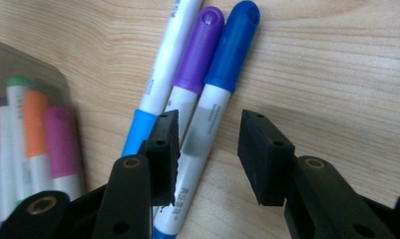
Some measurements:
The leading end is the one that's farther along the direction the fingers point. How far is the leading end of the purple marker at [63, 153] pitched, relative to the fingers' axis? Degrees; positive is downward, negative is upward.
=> -62
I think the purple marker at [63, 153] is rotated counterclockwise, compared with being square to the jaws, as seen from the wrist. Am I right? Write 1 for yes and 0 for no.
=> 1
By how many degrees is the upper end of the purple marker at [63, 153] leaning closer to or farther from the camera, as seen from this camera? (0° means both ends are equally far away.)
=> Farther from the camera by 7°.
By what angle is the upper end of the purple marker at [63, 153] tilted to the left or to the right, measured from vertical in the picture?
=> To the left by 8°.
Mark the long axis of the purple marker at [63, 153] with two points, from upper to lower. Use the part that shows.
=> [57, 106] and [69, 200]
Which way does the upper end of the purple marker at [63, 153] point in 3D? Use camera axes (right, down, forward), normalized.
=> [-0.23, -0.96, 0.15]
